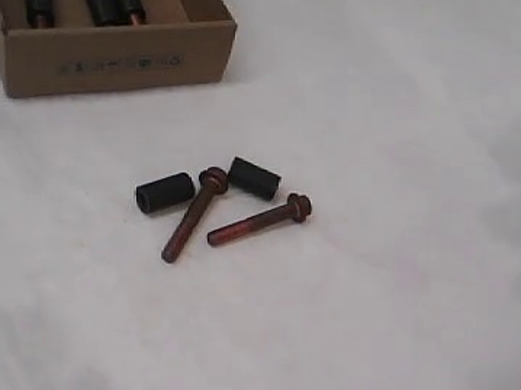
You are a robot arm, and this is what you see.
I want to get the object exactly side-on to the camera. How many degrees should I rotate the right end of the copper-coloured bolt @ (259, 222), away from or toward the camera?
turn it toward the camera by 26°
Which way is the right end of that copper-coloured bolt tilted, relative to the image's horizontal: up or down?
up
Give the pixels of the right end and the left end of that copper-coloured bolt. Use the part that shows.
(311, 203) and (208, 241)
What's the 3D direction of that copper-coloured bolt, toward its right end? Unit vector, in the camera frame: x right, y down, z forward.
(0.84, -0.29, 0.46)
